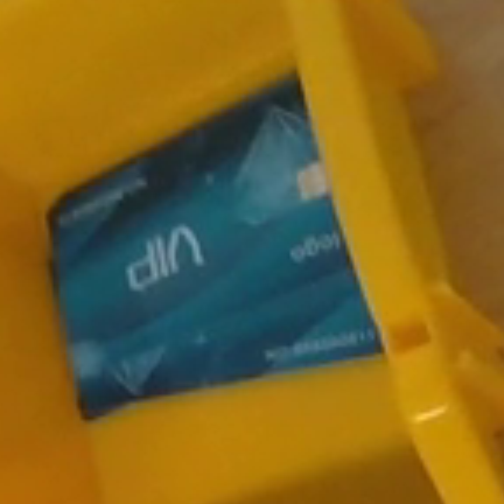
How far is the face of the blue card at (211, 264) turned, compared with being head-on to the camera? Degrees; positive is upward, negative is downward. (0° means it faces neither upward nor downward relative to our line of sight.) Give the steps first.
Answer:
Normal (right, down, forward): x=-0.39, y=-0.28, z=-0.88
Result: 17
